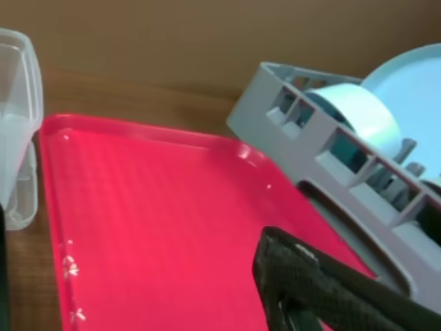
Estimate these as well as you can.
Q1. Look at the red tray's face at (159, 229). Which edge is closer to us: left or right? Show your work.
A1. Normal (right, down, forward): (0.42, -0.78, -0.47)
Result: The left edge.

